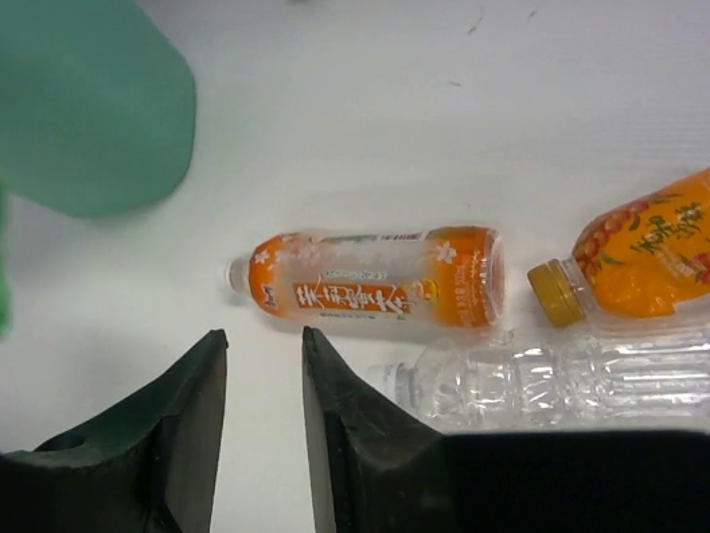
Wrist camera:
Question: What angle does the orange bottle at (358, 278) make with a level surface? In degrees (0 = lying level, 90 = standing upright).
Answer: 3°

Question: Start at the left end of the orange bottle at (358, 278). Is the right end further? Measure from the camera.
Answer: No

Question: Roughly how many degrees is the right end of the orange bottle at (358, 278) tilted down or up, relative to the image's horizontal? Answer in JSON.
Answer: {"direction": "up", "degrees": 1}

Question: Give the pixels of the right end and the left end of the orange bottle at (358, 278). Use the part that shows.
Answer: (503, 277) and (222, 279)

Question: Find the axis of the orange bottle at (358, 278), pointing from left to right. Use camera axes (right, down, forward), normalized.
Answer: x=0.91, y=-0.02, z=-0.42

